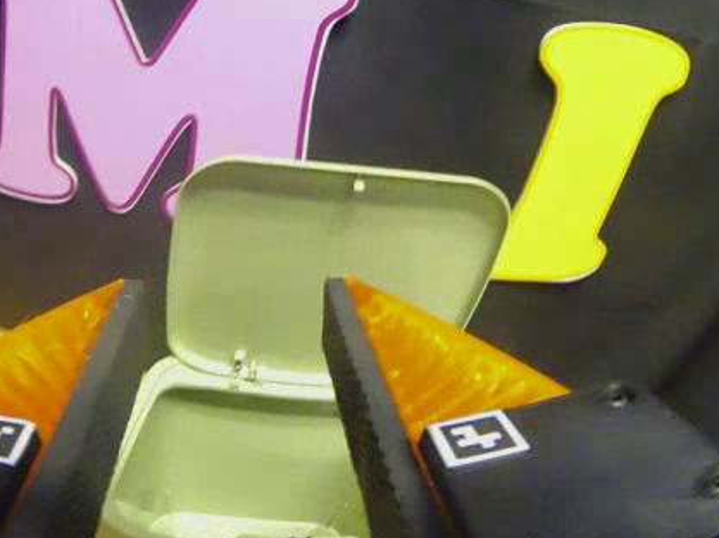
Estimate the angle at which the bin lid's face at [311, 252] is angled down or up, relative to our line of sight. Down by 33°.
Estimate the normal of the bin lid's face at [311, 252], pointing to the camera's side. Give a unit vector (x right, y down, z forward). x=0.05, y=0.57, z=-0.82
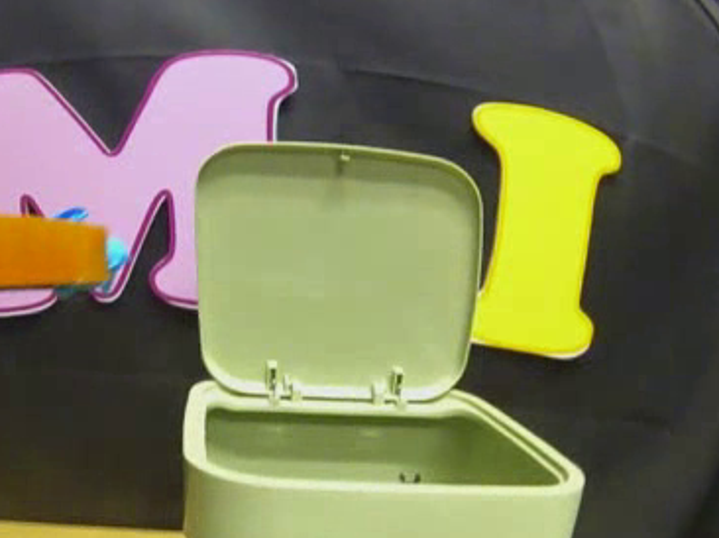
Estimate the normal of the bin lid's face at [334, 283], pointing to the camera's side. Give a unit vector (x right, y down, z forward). x=0.19, y=0.12, z=-0.97
